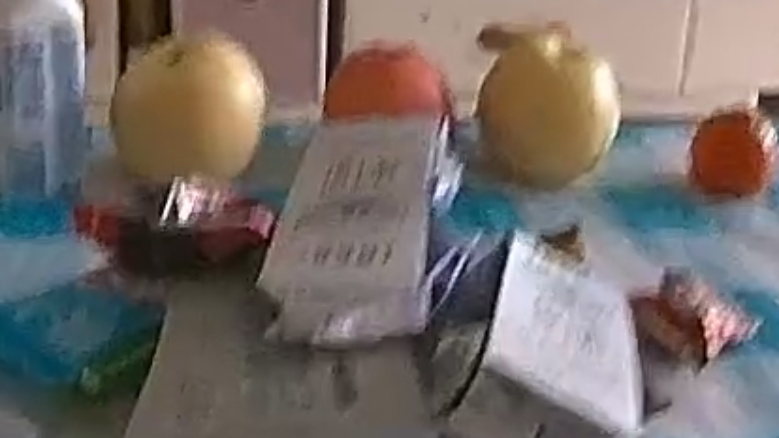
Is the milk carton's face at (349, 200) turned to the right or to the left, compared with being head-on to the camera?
Left.
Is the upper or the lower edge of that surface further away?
Upper.
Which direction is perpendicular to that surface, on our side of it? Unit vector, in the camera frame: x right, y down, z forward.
(-0.11, -0.87, -0.49)
